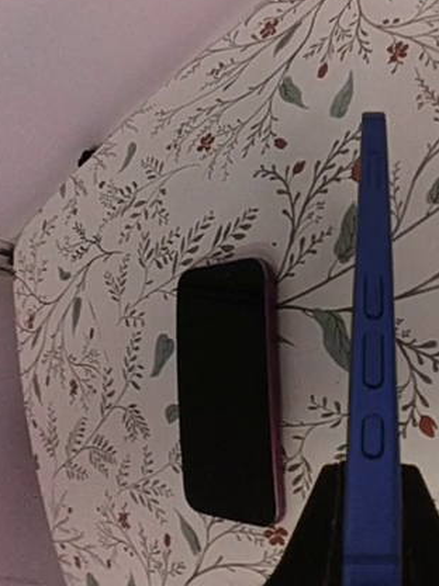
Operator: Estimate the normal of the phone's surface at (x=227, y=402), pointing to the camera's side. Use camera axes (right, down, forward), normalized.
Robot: [-0.67, -0.13, -0.73]
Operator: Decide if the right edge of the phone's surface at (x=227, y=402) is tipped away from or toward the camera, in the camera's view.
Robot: toward
